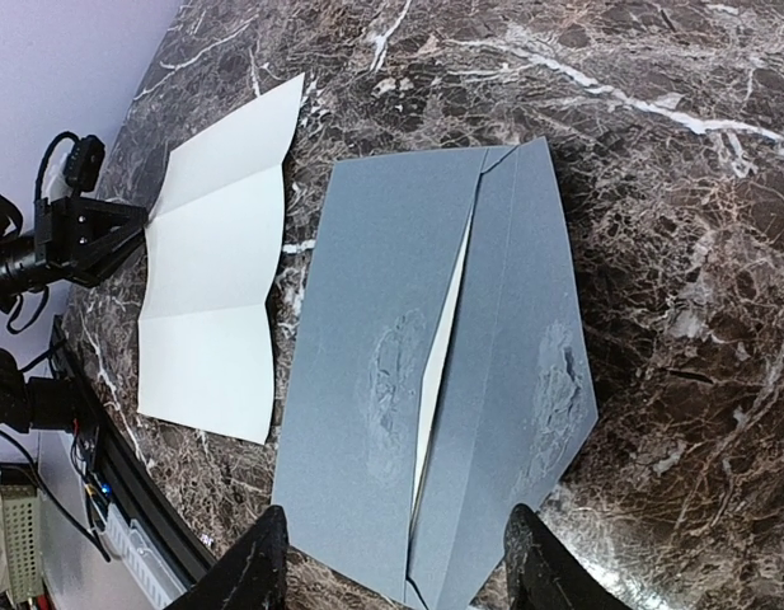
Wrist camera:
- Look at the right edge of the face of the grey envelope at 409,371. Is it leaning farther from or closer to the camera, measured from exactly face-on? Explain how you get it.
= Normal (right, down, forward): (-0.53, -0.17, -0.83)
Result: closer to the camera
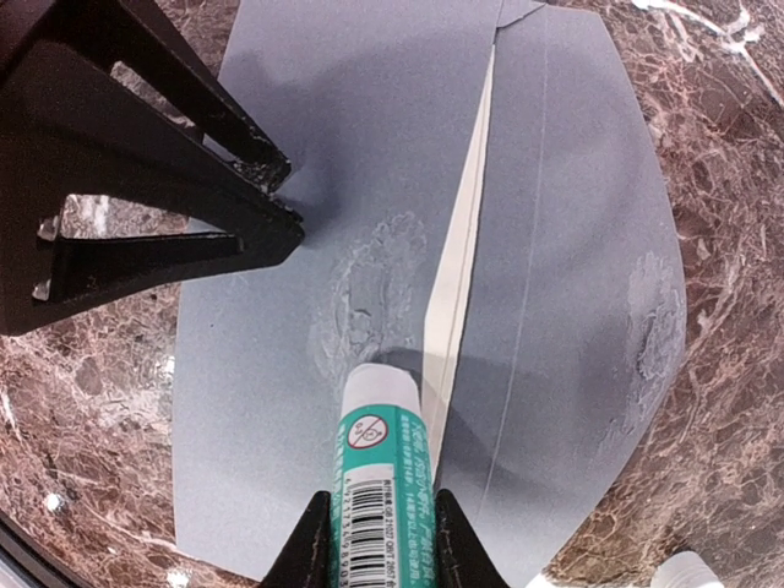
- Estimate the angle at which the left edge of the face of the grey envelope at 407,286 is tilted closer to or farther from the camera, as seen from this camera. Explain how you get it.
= Normal (right, down, forward): (-0.12, 0.03, -0.99)
Result: 5° farther from the camera
